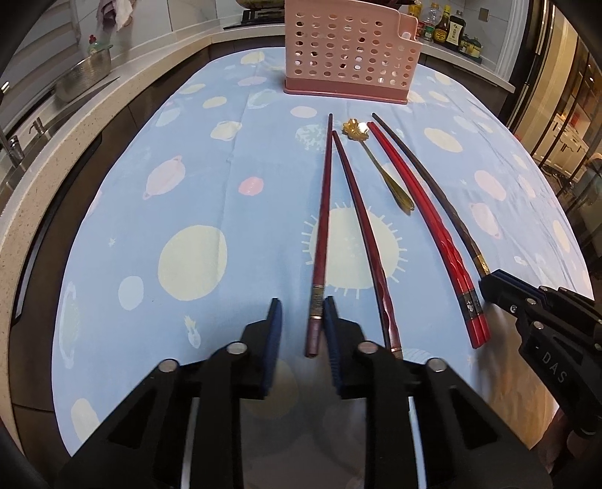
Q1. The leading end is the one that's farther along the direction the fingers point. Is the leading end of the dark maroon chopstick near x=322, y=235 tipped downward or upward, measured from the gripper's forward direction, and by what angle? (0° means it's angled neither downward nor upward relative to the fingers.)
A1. 45° up

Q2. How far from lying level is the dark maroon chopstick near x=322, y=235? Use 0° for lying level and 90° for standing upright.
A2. 0°

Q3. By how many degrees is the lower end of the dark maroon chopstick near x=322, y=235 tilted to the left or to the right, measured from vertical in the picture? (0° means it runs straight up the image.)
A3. 5° left

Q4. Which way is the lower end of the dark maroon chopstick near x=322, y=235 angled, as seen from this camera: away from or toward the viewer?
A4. Toward

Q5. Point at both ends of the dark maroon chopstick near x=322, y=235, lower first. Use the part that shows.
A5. x=310, y=357 and x=330, y=113

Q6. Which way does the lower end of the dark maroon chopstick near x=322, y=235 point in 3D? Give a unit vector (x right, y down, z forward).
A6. (-0.12, 0.86, -0.49)

